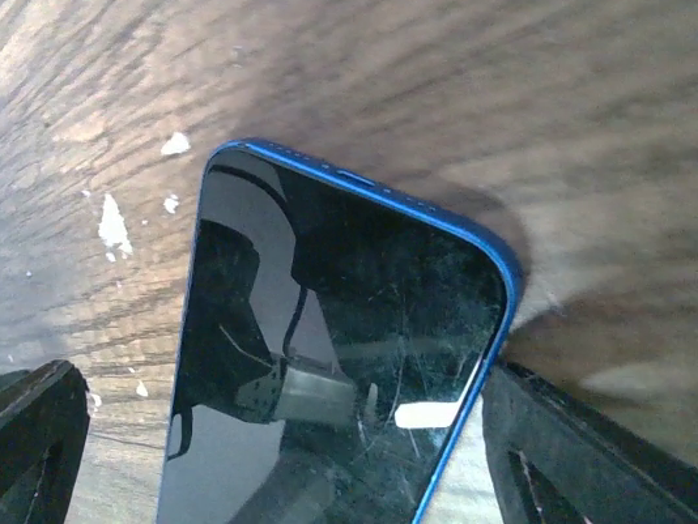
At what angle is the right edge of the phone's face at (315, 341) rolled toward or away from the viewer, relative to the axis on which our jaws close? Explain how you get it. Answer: Normal (right, down, forward): x=-0.47, y=0.30, z=-0.83
Line between the fingertips: x=0.99, y=0.00, z=0.12
Result: 35 degrees toward
